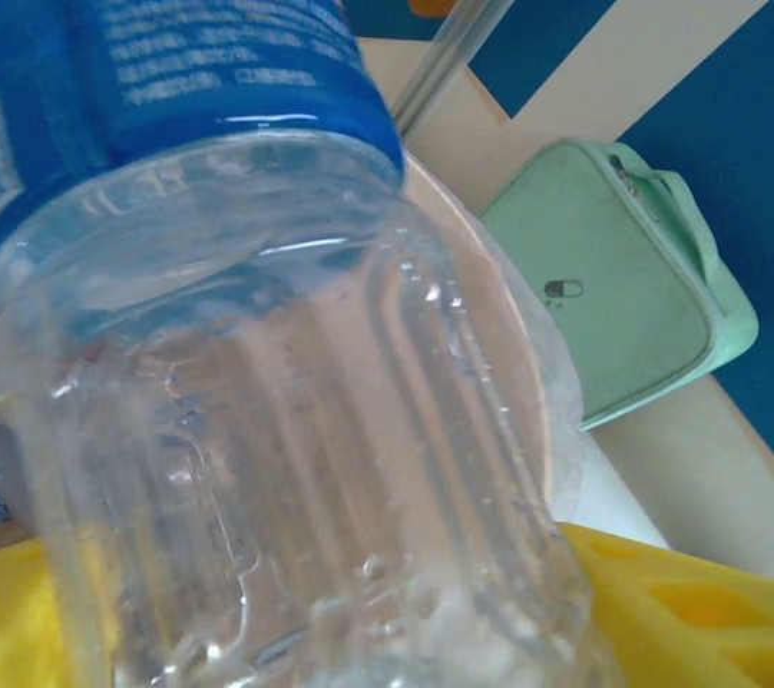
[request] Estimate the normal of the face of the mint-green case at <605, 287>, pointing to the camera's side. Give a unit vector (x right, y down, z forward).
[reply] x=-0.74, y=0.18, z=-0.65
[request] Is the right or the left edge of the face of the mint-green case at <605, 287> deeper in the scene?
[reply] left
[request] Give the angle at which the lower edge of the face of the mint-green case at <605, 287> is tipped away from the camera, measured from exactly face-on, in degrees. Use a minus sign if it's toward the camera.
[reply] 8
